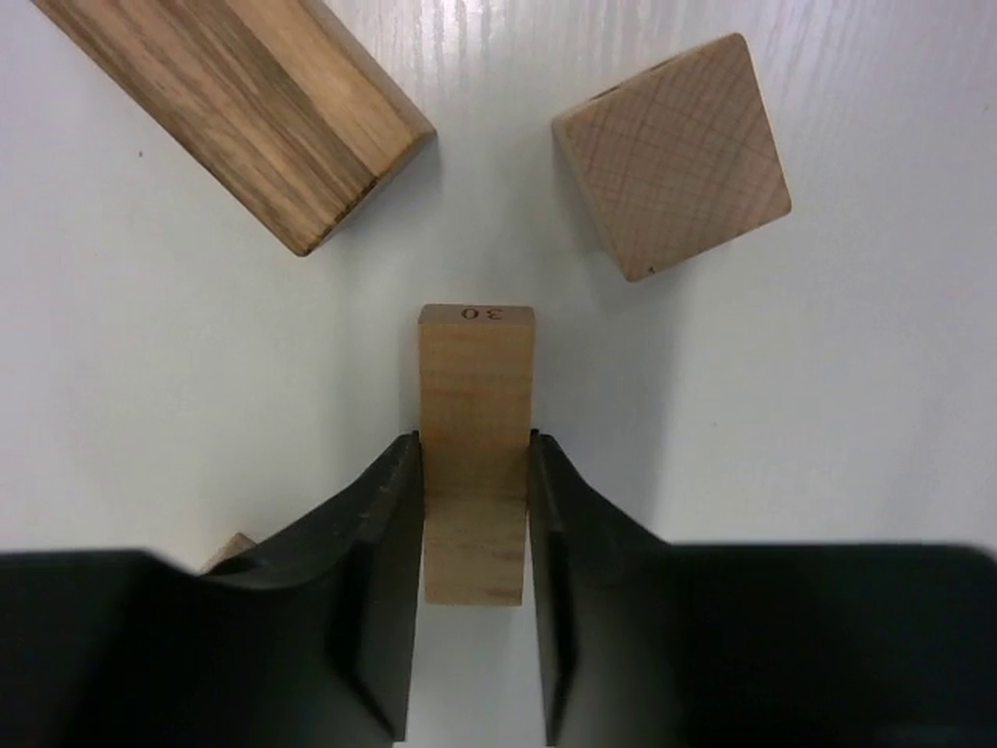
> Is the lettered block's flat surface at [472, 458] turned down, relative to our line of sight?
Yes
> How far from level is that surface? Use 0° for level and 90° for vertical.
2°
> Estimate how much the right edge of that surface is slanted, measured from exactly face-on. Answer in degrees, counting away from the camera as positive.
-3
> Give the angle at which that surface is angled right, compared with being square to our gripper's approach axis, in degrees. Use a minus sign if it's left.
-1
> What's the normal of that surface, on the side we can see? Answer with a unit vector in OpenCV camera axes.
[-0.01, 0.41, -0.91]
